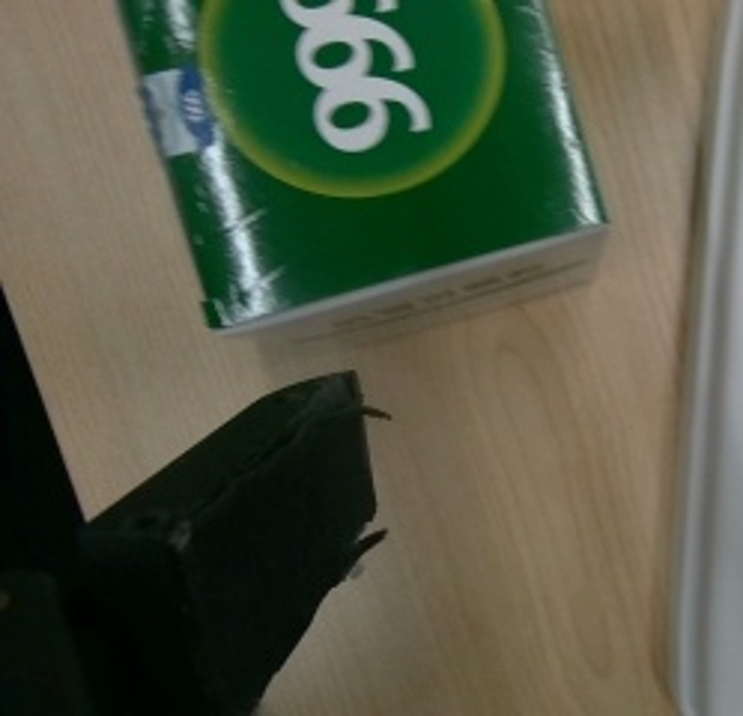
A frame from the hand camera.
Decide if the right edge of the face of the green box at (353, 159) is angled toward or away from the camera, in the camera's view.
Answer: toward
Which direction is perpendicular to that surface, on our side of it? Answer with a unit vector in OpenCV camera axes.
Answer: [-0.29, -0.02, -0.96]
